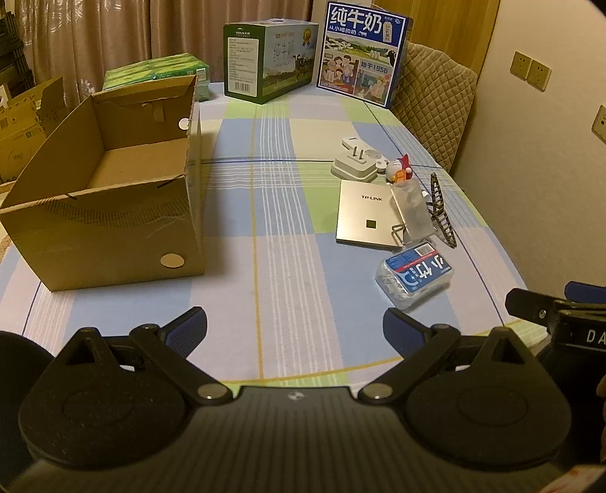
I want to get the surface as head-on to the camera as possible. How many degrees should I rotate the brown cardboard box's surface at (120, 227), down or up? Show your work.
Normal (right, down, forward): x=0.28, y=0.75, z=-0.60
Result: Turn it 45° up.

